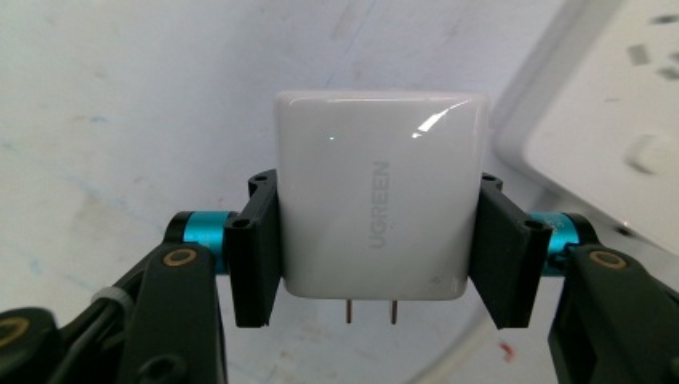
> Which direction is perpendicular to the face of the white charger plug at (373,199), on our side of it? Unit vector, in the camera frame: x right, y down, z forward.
x=-0.05, y=0.27, z=-0.96
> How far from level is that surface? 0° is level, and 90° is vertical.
4 degrees
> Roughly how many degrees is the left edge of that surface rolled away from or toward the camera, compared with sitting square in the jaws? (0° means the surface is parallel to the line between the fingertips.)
3 degrees away
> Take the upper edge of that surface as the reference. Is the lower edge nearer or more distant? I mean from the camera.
More distant
